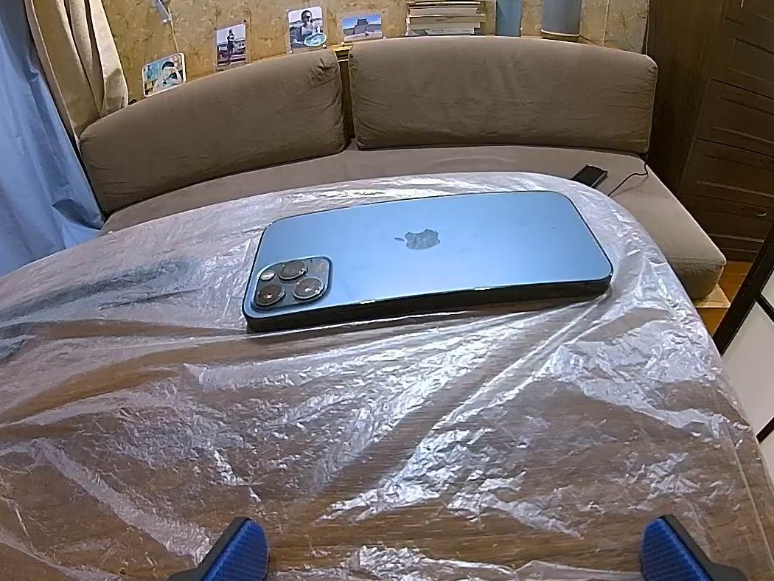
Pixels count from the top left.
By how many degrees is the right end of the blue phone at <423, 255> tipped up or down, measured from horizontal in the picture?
7° up
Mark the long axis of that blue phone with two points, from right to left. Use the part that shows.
<610, 241> and <238, 288>
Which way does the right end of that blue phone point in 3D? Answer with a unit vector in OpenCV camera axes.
x=0.99, y=-0.14, z=-0.03
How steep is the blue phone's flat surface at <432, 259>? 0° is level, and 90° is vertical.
1°
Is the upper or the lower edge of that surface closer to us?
The lower edge
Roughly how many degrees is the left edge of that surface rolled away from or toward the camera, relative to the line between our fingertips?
0°
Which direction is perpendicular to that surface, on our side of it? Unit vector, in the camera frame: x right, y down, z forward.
x=-0.12, y=-0.74, z=-0.66
